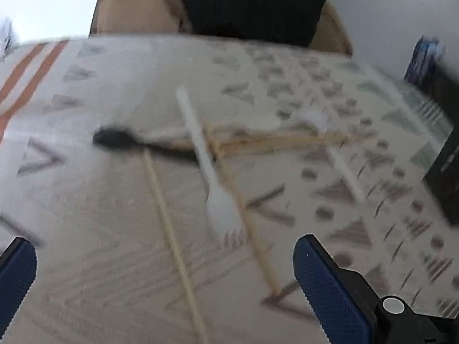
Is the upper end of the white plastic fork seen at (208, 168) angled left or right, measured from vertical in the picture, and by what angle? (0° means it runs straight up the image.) 19° left
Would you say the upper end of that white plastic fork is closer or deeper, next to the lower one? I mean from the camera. deeper
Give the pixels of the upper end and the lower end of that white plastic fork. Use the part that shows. (179, 87) and (235, 248)
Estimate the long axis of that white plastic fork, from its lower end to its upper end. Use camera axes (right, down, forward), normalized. x=-0.30, y=-0.77, z=0.56
